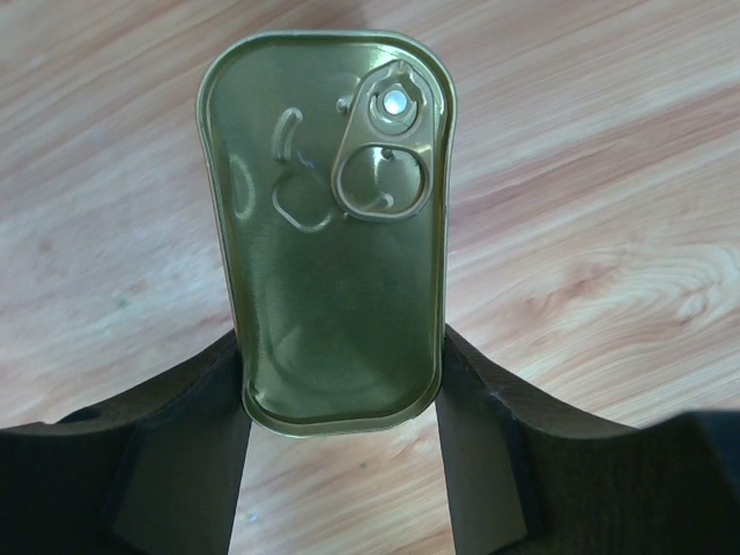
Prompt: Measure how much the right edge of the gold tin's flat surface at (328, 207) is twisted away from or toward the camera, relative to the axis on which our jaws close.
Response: 5° away.

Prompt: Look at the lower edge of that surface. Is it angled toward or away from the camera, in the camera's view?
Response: Away.

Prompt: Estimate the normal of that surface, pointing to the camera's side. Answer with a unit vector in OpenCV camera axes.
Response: x=0.09, y=0.32, z=-0.94

